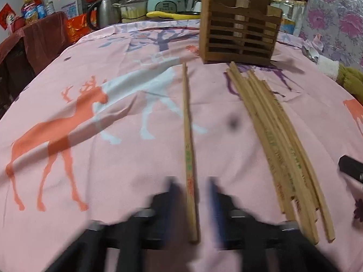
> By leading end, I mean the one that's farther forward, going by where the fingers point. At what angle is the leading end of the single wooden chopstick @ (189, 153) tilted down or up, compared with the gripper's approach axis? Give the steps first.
Ends: upper (184, 62); lower (194, 243)
Axis, lower to upper (right, down, forward): [-0.01, -0.75, 0.66]
Fingers: [0.05, -0.24, 0.97]
Result: up by 35°
